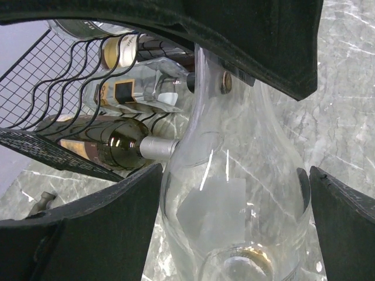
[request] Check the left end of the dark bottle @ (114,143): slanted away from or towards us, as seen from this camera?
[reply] away
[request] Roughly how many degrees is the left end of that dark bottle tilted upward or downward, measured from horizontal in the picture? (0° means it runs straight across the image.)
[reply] up by 8°
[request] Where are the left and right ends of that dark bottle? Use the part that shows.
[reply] (36,132) and (176,151)
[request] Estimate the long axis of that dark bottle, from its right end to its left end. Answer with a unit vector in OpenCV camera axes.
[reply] [-0.87, -0.11, 0.49]
